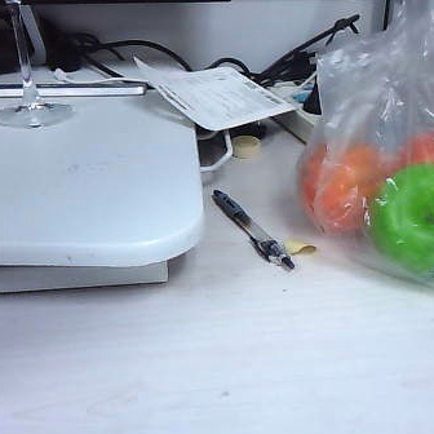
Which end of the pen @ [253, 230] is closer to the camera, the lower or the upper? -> lower
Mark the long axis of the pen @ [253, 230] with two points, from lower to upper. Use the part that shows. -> [292, 269] and [213, 191]
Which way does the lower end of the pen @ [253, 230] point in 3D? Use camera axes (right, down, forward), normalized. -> [0.42, 0.45, -0.79]
